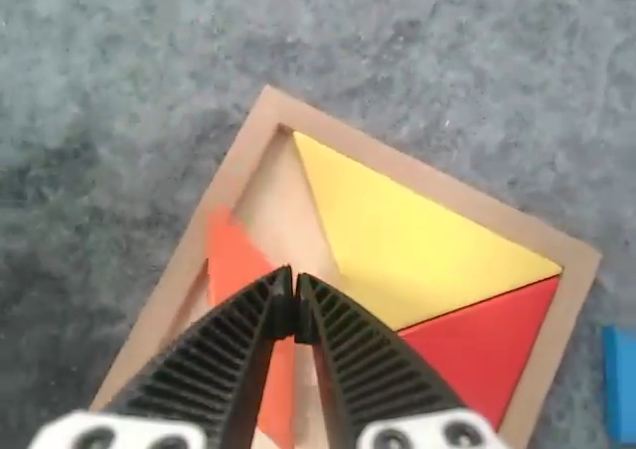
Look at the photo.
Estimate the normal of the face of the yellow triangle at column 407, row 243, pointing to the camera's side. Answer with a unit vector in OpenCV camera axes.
(0.03, -0.15, -0.99)
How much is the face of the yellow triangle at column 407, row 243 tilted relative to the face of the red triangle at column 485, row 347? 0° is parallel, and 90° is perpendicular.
5°.
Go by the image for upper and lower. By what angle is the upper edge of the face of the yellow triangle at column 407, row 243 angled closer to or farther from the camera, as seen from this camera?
7° farther.
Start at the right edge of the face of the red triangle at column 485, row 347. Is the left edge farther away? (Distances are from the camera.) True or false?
False.
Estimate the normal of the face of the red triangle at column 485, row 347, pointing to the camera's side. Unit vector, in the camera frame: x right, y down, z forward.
(0.07, -0.08, -0.99)
